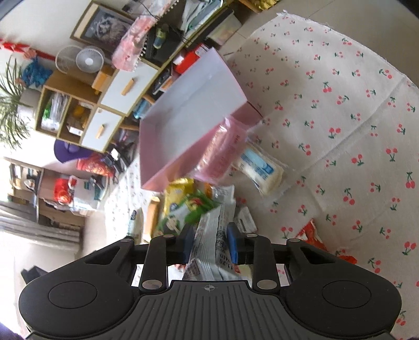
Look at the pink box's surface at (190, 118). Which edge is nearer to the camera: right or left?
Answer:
the right edge
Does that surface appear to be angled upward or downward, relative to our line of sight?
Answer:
upward
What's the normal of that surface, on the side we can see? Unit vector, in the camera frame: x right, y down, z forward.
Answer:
(-0.64, -0.24, -0.73)
